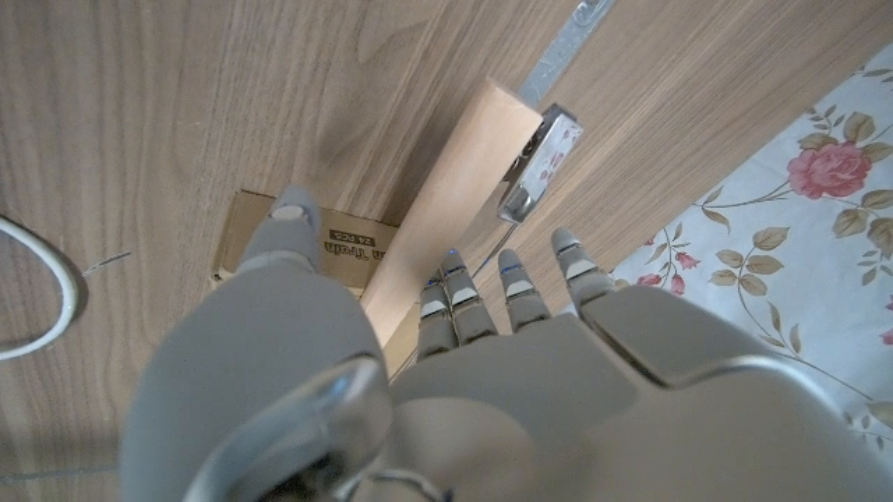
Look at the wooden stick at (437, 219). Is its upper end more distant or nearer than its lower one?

Nearer.

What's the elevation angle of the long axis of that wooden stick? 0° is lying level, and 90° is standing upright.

1°.

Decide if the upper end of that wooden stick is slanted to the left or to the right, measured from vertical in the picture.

Right.

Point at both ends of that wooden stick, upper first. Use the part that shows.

(515, 95) and (365, 333)

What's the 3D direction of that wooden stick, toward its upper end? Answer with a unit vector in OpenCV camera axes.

[0.52, -0.69, -0.50]

